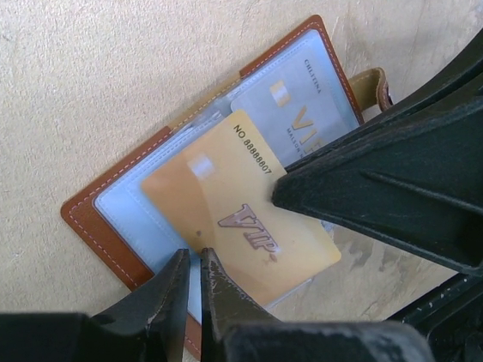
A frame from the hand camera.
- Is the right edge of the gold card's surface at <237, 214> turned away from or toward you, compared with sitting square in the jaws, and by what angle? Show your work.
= Normal (right, down, forward): x=0.19, y=0.18, z=-0.97
Line between the fingertips: x=1.00, y=0.01, z=0.10
Result: 5 degrees away from me.
